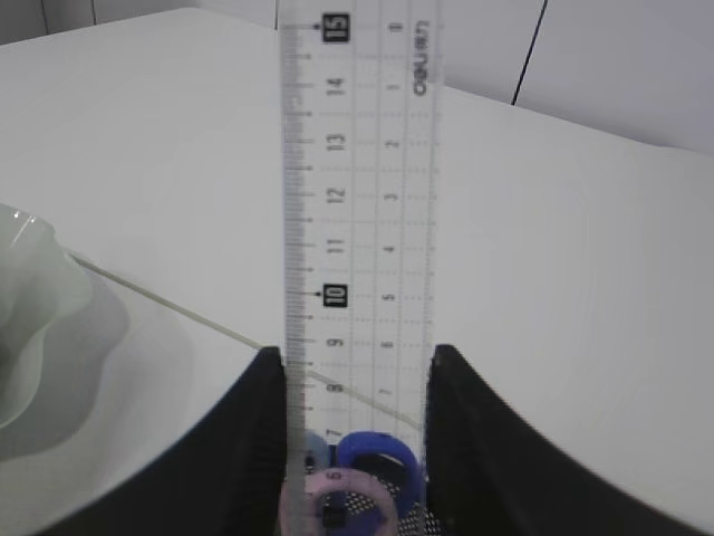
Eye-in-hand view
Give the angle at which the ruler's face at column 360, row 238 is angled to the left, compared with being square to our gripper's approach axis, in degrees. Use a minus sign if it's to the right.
3
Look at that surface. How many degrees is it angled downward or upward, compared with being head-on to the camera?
10 degrees down
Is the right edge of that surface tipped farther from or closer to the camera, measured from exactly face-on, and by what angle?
1 degree closer
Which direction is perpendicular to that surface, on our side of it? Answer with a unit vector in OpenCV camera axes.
[-0.02, 0.23, -0.97]
